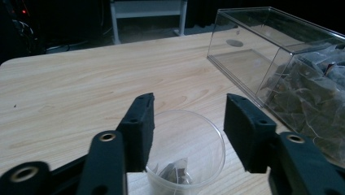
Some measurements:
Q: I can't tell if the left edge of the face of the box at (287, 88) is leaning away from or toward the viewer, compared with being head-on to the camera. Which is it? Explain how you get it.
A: Normal (right, down, forward): [-0.89, 0.26, -0.39]
Result: away
